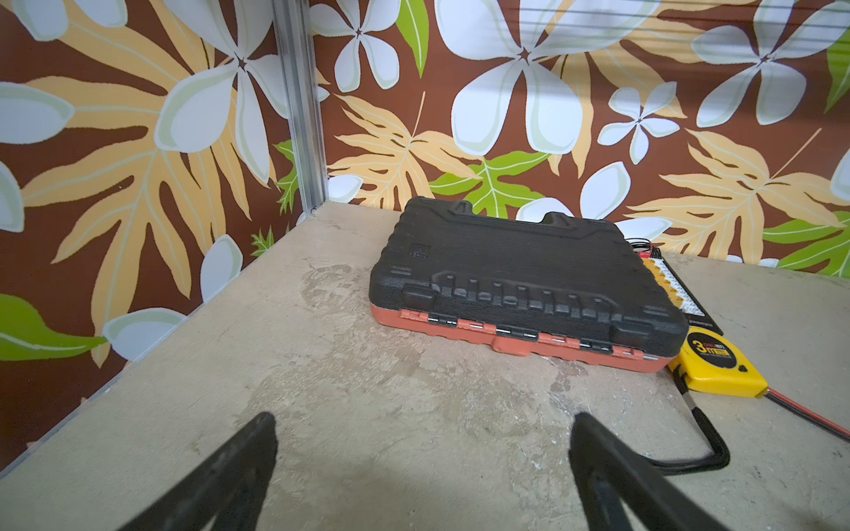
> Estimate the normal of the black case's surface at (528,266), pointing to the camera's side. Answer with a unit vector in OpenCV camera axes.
x=0.06, y=-0.83, z=-0.56
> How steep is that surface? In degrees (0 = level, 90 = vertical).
0°.
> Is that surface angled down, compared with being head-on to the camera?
No.
